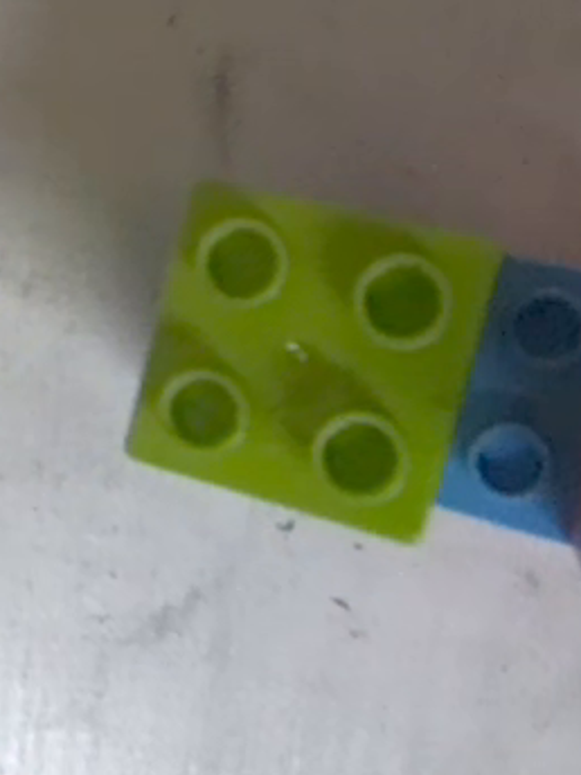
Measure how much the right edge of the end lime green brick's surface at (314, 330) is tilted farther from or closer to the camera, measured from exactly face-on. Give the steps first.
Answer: Normal (right, down, forward): x=-0.03, y=0.06, z=-1.00
Result: Closer to the camera by 1°.
